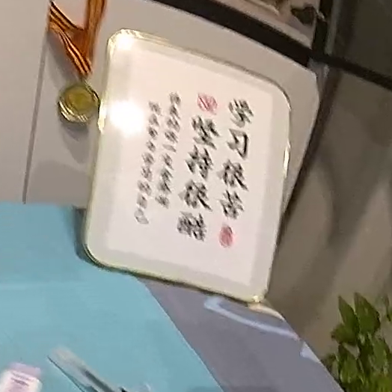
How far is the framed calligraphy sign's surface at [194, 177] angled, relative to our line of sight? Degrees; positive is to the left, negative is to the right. -21
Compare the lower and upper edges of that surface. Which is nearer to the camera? Lower.
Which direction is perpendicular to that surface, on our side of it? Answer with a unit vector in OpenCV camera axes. (0.36, -0.11, -0.93)
